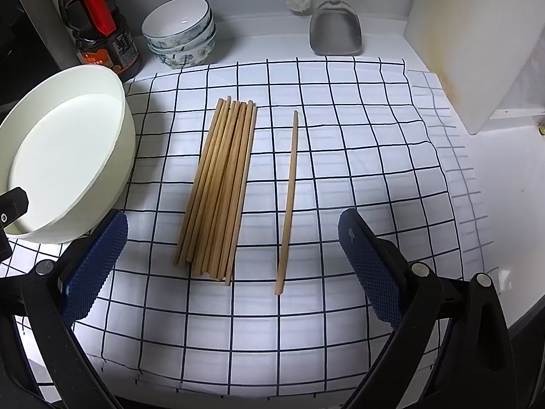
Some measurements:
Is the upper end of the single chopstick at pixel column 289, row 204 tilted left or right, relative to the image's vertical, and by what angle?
right by 6 degrees
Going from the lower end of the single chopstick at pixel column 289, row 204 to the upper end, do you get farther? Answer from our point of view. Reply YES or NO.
YES
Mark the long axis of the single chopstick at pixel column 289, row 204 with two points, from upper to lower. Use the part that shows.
column 296, row 110 and column 277, row 296
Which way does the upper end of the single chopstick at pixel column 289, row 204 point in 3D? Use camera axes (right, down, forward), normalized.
[0.11, -0.93, 0.36]
